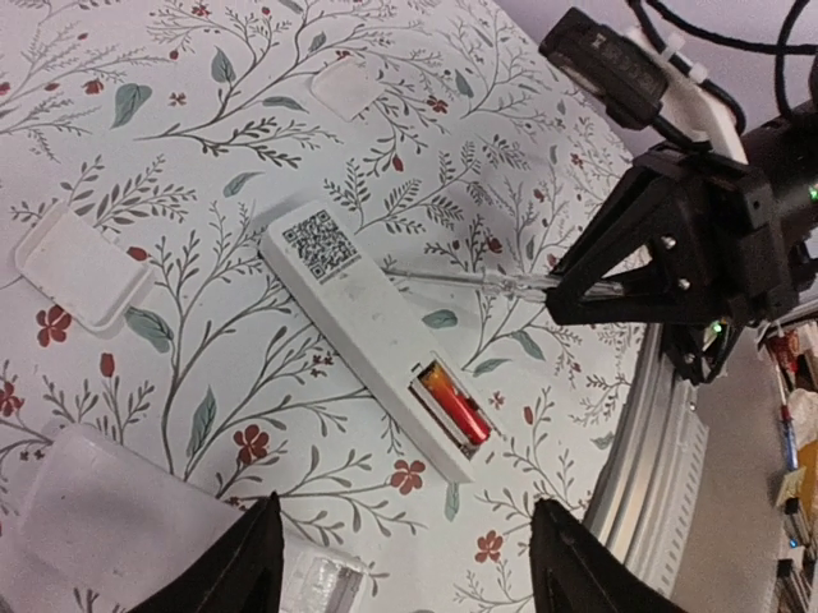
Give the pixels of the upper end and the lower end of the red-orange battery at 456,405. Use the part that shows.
426,370 and 485,441
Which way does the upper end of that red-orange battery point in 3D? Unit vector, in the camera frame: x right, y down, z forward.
[-0.63, -0.77, 0.00]
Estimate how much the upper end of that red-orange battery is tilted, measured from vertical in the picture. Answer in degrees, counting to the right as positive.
-40
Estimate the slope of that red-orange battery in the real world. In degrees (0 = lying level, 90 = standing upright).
4 degrees
